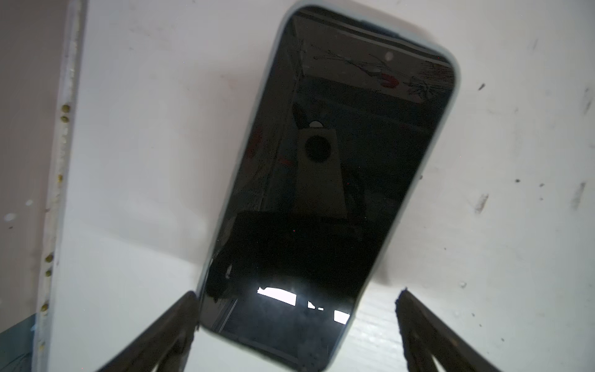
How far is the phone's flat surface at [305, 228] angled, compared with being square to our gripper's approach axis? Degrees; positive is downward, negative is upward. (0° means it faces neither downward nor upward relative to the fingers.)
-20
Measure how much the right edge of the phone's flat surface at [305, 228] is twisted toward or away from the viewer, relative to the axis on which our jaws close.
toward the viewer by 5 degrees
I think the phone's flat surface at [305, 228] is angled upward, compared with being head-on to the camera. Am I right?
no
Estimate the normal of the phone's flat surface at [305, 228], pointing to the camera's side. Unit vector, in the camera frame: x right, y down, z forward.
[-0.07, 0.13, -0.99]
